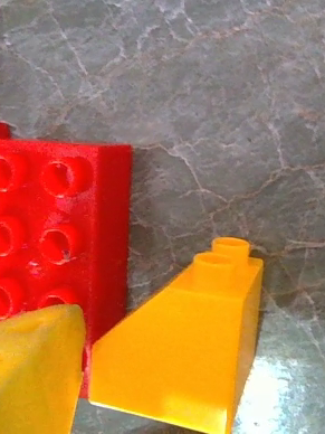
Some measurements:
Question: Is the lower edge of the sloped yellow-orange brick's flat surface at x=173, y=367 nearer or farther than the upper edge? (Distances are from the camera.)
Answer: Farther.

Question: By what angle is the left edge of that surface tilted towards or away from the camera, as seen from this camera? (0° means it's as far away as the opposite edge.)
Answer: Away by 21°.

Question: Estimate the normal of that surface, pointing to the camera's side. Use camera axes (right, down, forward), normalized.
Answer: (-0.36, 0.13, -0.92)

